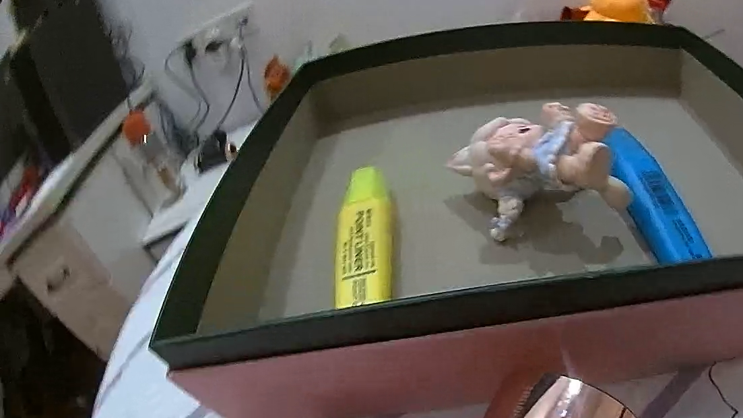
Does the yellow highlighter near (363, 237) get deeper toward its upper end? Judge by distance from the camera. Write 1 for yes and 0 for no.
1
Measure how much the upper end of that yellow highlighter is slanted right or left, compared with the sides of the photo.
Right by 3 degrees.
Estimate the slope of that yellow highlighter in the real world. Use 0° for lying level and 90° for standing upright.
5 degrees.
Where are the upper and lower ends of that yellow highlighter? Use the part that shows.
(368, 166) and (361, 308)
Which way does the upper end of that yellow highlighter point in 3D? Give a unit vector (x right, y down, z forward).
[0.02, -0.70, 0.72]
